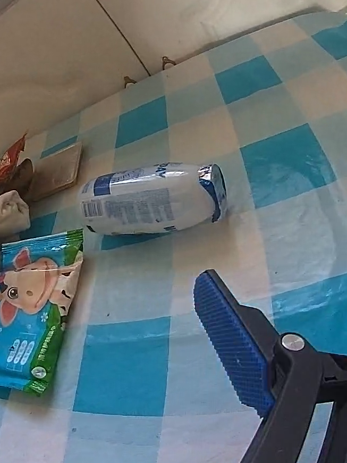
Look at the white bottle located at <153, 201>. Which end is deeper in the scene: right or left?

the left end

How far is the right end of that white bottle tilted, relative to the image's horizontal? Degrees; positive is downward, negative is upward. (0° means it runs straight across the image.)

-5

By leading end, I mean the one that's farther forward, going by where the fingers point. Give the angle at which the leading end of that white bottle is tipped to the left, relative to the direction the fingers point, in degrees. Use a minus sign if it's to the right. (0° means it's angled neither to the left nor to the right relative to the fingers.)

56

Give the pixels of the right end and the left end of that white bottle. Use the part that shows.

<226, 194> and <80, 207>

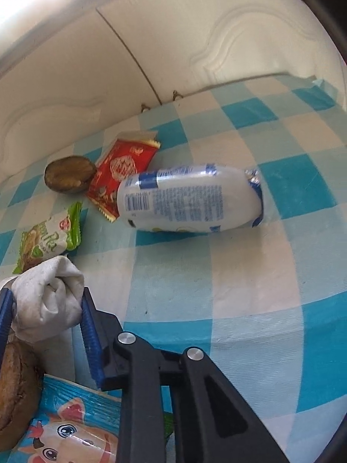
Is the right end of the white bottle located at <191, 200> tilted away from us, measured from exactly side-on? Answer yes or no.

no

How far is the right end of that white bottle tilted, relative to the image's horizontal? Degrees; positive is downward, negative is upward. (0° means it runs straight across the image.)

-4

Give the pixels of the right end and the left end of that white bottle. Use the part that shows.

<262, 195> and <117, 206>

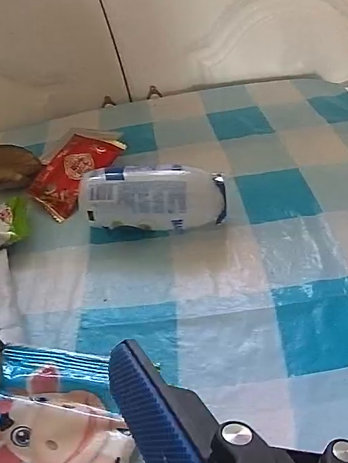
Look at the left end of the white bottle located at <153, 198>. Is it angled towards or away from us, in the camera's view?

away from us

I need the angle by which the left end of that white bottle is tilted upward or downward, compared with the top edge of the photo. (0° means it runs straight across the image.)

downward by 1 degree

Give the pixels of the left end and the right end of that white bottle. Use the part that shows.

<79, 199> and <226, 198>

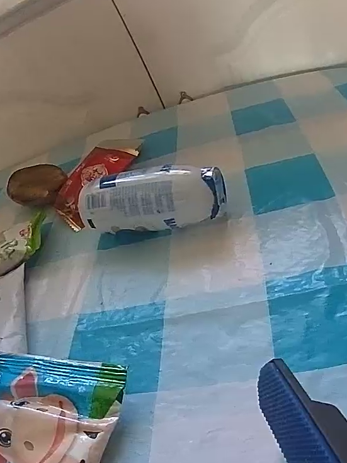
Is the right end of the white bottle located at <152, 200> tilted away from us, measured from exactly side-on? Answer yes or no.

no

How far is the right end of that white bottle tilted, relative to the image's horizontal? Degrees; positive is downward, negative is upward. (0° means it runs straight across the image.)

-7

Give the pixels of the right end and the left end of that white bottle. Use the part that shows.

<225, 192> and <79, 209>

